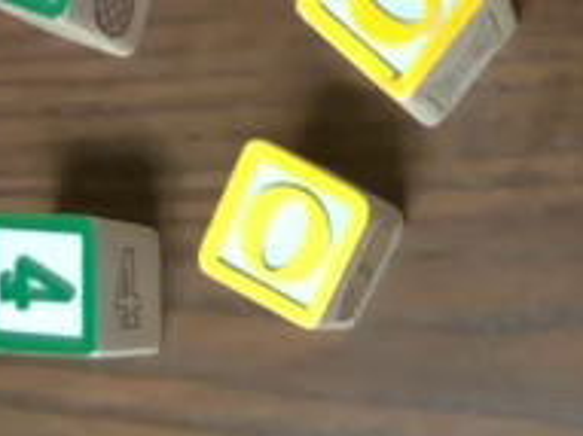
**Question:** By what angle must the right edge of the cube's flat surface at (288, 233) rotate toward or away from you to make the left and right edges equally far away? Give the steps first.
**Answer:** Normal (right, down, forward): (-0.35, -0.09, -0.93)
Result: Turn it 21 degrees away from me

